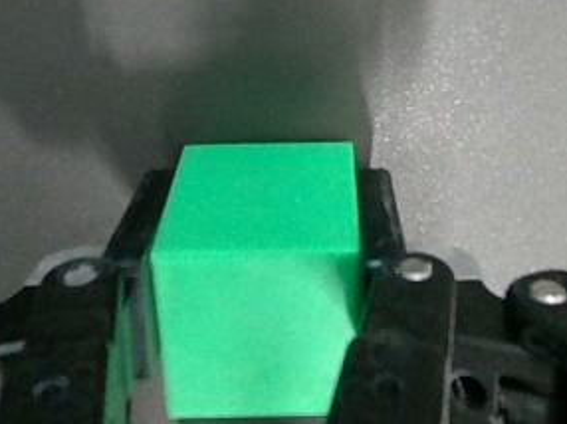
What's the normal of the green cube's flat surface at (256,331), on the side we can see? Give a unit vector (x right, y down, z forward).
(-0.02, 0.50, -0.87)

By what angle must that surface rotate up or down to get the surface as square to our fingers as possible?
turn it 7° up

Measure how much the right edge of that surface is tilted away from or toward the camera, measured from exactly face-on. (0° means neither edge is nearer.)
3° toward the camera

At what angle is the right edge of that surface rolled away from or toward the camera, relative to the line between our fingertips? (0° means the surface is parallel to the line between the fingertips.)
1° away from the camera

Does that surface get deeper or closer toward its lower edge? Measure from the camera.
deeper

